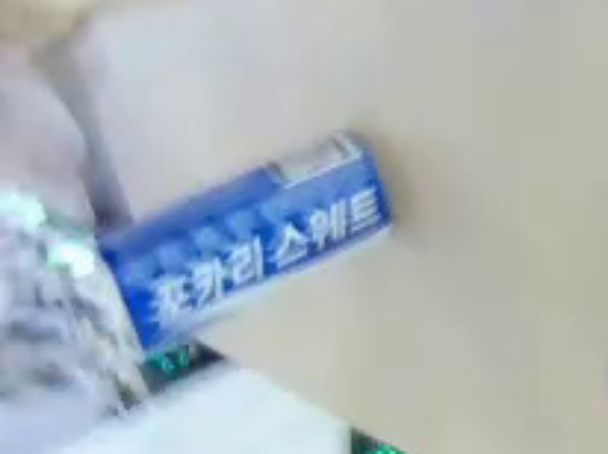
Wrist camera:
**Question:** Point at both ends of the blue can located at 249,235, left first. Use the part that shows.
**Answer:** 122,304 and 378,169

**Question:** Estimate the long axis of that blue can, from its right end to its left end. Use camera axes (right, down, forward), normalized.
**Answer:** (-0.84, 0.41, -0.36)

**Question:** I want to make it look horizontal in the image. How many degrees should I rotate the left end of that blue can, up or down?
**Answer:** Turn it up by 28 degrees.

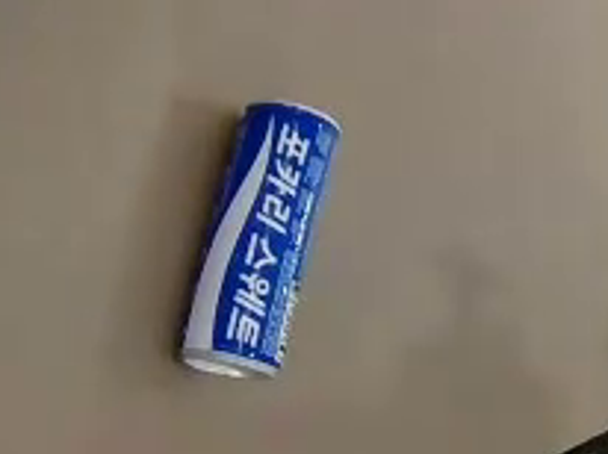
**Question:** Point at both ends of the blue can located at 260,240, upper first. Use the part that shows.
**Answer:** 296,104 and 228,377

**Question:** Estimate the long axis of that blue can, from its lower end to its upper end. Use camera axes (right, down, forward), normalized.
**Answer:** (0.22, -0.94, 0.26)

